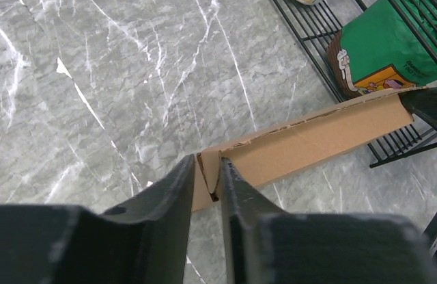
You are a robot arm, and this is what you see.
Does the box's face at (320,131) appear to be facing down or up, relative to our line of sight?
up

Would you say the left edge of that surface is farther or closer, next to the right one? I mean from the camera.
closer

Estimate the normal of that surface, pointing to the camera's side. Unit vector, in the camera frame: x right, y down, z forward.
[0.32, -0.11, -0.94]

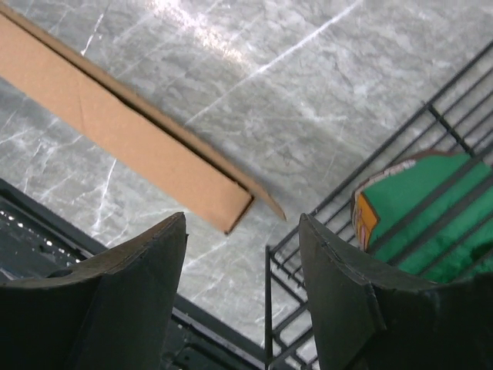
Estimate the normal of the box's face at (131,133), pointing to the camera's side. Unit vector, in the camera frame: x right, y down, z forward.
[-0.01, 0.13, -0.99]

